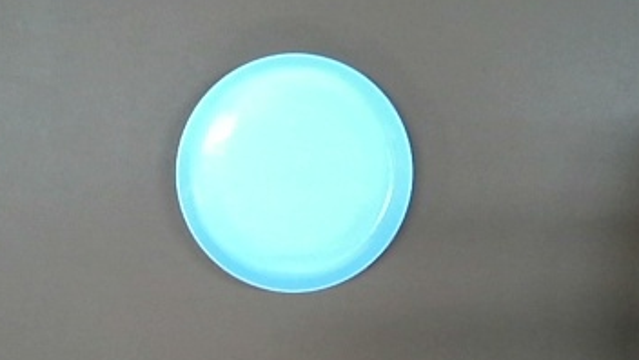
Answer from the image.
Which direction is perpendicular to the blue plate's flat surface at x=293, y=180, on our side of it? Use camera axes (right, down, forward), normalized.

(0.03, 0.04, -1.00)

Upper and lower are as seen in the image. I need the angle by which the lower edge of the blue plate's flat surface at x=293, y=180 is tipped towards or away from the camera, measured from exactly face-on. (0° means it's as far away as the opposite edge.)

2 degrees away from the camera

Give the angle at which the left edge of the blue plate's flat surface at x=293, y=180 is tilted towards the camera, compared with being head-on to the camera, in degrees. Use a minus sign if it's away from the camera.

0

